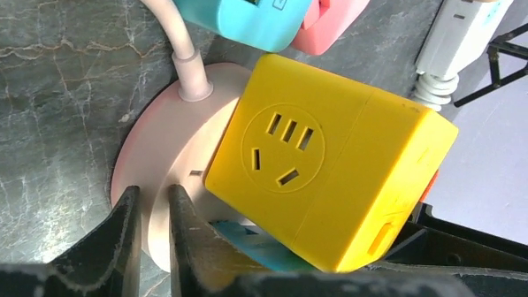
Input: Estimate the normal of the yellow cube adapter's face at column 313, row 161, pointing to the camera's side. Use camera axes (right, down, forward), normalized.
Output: [-0.44, -0.07, -0.89]
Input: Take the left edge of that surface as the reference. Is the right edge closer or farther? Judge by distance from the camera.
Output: closer
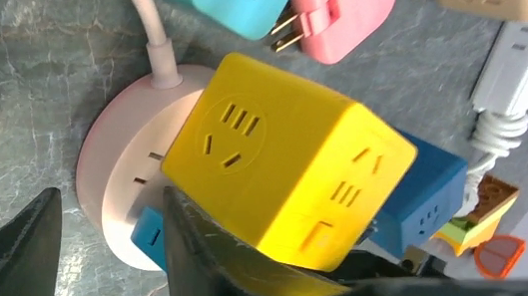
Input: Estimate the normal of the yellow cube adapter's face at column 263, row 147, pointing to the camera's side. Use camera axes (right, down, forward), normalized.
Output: [-0.45, -0.22, -0.86]
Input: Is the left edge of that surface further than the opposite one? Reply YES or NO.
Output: YES
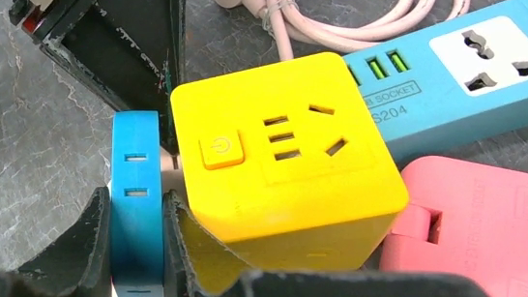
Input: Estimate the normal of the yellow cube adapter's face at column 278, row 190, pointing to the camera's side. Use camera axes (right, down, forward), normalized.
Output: [0.11, -0.41, -0.91]
